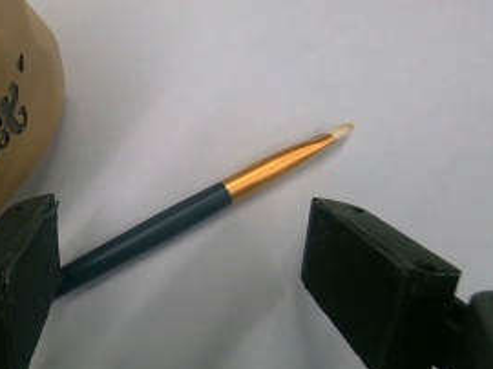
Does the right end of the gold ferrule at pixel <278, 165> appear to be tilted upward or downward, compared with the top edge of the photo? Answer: upward
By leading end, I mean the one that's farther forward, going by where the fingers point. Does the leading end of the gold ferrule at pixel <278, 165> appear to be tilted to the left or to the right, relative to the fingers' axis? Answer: to the right
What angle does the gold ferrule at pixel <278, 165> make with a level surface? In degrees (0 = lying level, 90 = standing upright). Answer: 3 deg
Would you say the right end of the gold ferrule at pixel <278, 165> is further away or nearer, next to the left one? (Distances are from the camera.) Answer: further away
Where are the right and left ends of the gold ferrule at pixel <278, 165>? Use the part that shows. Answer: <333, 135> and <228, 192>
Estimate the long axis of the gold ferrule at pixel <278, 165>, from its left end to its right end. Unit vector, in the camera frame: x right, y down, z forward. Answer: (0.81, -0.45, 0.38)
